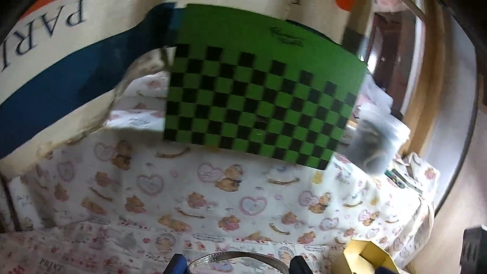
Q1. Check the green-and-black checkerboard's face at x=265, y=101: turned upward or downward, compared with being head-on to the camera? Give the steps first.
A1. Normal (right, down, forward): x=0.09, y=0.36, z=-0.93
Result: Down

